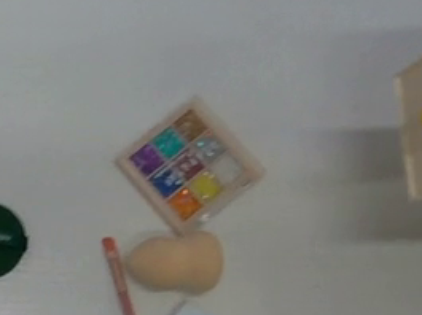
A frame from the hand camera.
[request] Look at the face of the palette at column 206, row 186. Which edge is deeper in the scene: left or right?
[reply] Right
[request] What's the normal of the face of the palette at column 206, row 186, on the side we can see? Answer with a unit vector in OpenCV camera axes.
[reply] x=0.40, y=-0.33, z=-0.86
